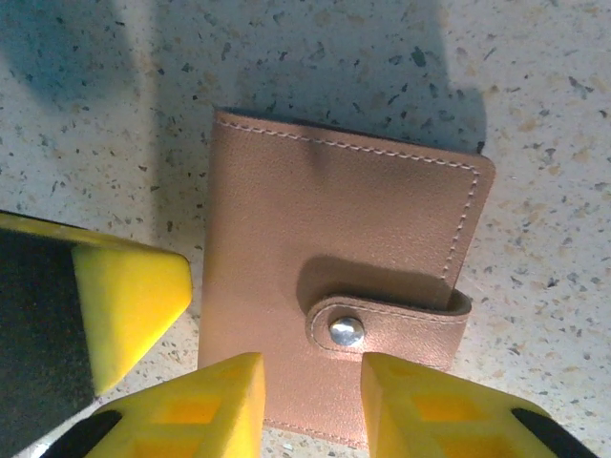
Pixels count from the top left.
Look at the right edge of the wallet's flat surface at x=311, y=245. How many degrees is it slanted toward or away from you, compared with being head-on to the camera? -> 9° toward me
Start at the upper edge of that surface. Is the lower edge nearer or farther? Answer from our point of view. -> farther
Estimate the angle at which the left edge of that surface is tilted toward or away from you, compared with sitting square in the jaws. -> 8° away from me
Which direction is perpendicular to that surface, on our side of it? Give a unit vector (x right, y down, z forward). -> x=-0.15, y=0.32, z=-0.94
